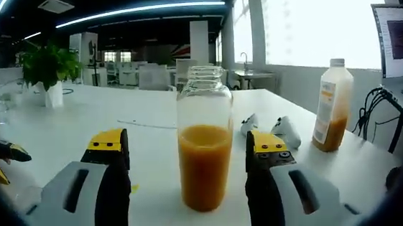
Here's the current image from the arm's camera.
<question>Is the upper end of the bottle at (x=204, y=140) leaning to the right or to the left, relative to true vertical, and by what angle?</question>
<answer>0°</answer>
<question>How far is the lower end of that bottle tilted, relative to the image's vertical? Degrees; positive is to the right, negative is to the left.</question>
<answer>-1</answer>
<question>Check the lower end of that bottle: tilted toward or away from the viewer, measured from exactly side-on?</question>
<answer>away</answer>
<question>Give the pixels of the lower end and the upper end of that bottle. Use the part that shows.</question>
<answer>(x=202, y=211) and (x=204, y=66)</answer>
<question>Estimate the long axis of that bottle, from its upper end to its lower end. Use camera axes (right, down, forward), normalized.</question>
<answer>x=0.01, y=0.96, z=0.27</answer>
